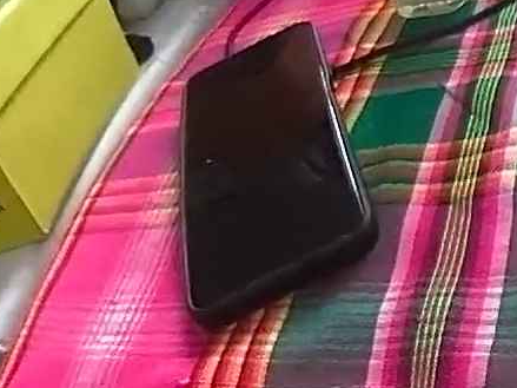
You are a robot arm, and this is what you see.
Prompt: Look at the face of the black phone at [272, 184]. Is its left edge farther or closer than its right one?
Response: farther

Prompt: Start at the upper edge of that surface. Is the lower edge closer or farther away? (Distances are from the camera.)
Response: closer

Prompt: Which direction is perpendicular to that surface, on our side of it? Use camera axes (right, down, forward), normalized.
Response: (-0.44, -0.68, -0.58)

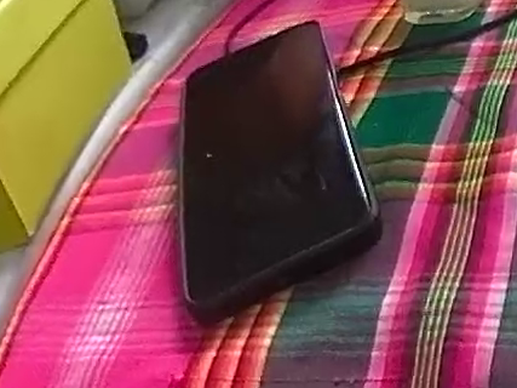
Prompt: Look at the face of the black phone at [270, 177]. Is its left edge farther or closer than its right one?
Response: farther

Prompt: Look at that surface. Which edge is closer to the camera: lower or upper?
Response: the lower edge

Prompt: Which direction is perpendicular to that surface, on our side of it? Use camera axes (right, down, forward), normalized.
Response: (-0.37, -0.73, -0.58)

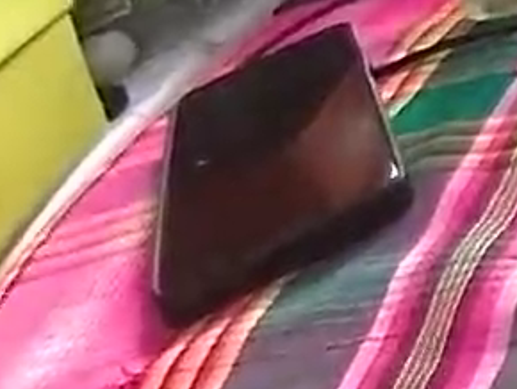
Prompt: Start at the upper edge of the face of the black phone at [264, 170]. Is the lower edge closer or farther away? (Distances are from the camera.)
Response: closer

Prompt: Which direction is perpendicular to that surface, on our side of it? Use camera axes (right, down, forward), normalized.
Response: (-0.40, -0.83, -0.39)

